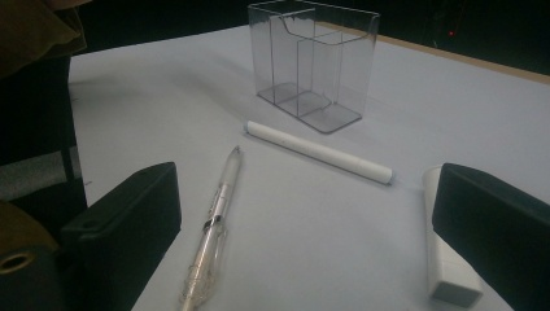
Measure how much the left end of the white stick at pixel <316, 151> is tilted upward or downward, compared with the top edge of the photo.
19° up
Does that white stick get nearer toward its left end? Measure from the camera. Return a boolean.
false
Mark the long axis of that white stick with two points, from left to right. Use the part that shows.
<244, 126> and <393, 178>
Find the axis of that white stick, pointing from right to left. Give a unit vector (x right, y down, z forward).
[-0.83, -0.32, 0.47]
